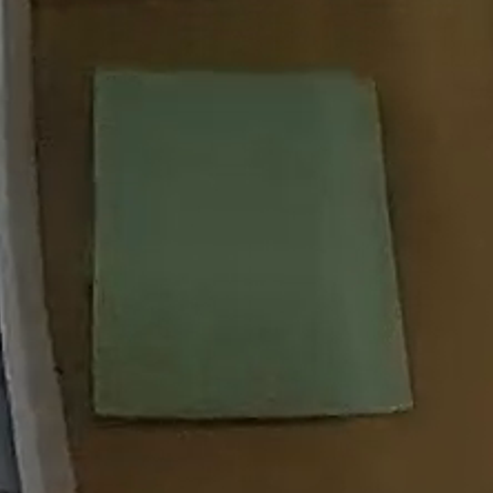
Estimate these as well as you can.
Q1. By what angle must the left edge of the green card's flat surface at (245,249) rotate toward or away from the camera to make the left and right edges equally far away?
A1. turn it away from the camera by 3 degrees

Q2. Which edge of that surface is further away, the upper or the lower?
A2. upper

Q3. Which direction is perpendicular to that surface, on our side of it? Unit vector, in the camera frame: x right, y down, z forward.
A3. x=0.04, y=-0.33, z=-0.94

